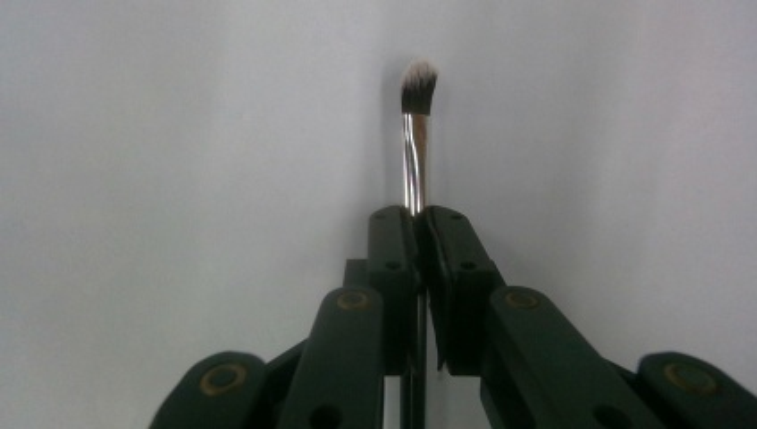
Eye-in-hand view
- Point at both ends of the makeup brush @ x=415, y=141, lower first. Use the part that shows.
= x=413, y=215 and x=417, y=61
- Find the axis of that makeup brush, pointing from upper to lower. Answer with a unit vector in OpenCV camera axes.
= [-0.01, 0.99, 0.17]
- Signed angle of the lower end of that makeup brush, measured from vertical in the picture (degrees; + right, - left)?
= -1
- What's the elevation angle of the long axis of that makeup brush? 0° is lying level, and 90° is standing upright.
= 3°
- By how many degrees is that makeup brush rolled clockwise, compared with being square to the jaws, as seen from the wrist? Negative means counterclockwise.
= 1
